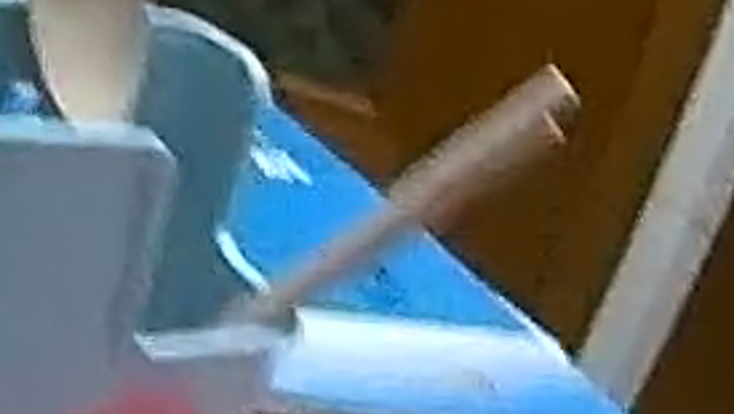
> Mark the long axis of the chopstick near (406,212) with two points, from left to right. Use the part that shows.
(233,331) and (577,93)
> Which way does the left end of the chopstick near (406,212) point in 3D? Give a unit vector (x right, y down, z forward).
x=-0.82, y=0.56, z=0.10
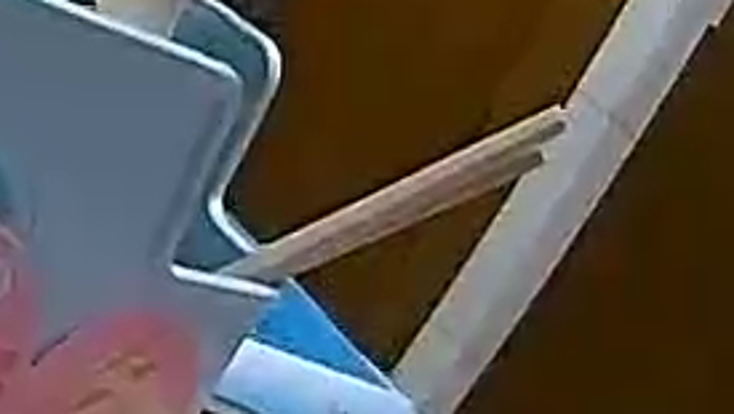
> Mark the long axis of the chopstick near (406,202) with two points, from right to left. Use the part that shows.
(574,122) and (236,282)
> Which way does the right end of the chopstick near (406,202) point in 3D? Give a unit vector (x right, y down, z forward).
x=0.90, y=-0.43, z=0.05
